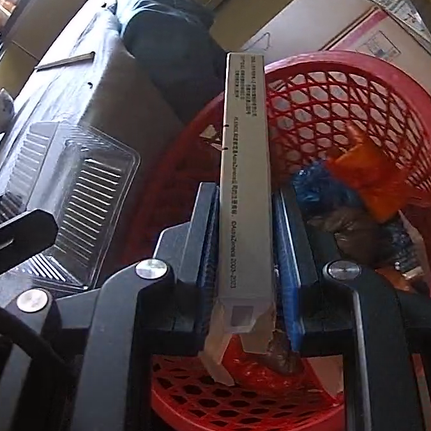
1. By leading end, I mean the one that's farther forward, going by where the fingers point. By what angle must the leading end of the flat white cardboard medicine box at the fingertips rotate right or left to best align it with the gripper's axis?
0 deg
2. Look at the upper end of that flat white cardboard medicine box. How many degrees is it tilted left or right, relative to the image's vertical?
0 deg
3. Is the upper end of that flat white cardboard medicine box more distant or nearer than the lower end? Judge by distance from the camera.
more distant
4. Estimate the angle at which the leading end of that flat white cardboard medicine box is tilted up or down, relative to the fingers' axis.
25 deg up
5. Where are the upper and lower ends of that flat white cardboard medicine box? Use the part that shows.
column 244, row 53 and column 245, row 333
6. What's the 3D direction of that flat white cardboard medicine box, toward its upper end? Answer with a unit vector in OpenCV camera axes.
(0.05, -0.85, 0.53)
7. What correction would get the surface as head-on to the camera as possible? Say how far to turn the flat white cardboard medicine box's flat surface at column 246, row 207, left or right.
turn it 2 deg right
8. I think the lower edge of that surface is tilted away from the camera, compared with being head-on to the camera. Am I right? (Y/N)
N
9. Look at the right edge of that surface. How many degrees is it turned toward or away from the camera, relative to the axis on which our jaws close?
3 deg toward the camera
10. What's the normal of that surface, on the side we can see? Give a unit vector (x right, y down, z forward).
(-0.09, -0.54, -0.84)
